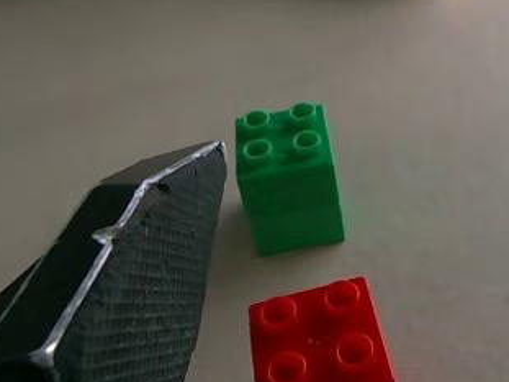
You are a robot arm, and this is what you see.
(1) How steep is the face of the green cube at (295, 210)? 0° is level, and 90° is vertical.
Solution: 86°.
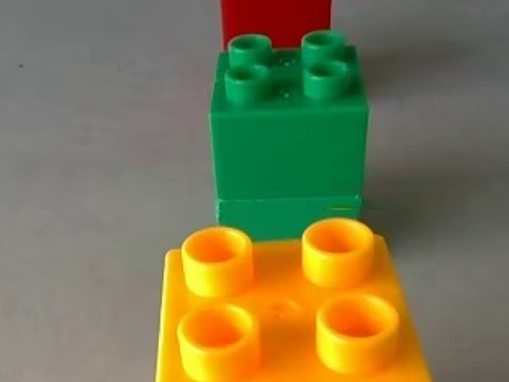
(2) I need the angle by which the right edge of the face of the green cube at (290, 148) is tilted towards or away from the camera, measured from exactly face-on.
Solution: 5° away from the camera.
